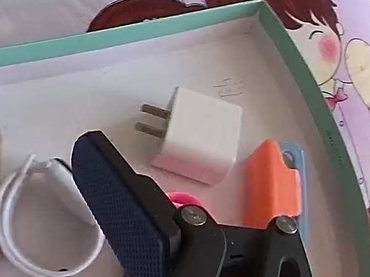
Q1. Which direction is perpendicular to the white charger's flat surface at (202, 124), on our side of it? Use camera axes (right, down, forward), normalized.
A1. x=0.35, y=-0.43, z=-0.83

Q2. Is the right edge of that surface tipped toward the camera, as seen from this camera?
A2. No.

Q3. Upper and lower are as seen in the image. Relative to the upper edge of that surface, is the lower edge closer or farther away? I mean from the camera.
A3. Closer.

